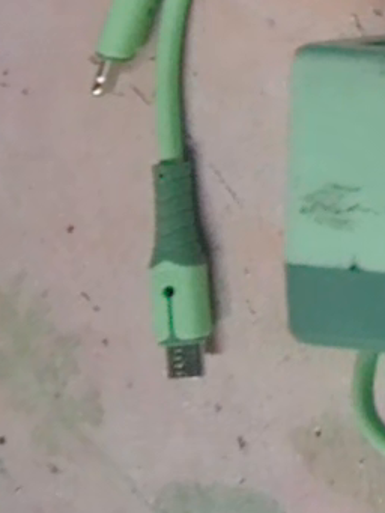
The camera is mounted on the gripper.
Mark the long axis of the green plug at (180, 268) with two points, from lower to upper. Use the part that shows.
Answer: (189, 378) and (171, 159)
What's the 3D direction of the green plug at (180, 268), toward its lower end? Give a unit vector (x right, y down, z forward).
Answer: [0.12, 0.99, 0.09]
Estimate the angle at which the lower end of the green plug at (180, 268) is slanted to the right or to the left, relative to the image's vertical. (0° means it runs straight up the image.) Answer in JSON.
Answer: {"direction": "right", "degrees": 5}
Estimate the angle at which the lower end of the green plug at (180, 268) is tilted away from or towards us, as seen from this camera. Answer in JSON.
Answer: {"direction": "away", "degrees": 6}
